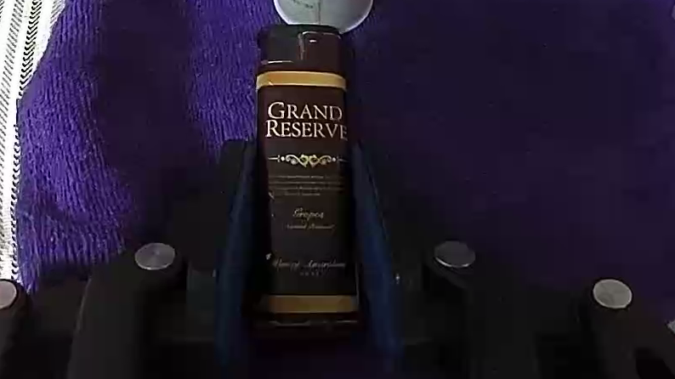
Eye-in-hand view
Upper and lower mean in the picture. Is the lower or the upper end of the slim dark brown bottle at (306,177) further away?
upper
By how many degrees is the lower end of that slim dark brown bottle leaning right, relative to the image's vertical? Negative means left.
3
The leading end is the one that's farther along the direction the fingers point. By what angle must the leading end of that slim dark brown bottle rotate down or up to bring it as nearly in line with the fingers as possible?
turn it 39 degrees down
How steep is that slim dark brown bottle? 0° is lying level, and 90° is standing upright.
2 degrees
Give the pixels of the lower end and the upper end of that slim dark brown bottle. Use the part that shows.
(314,330) and (299,23)
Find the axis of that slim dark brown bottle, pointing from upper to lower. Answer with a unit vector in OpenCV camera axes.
[0.07, 0.95, -0.30]
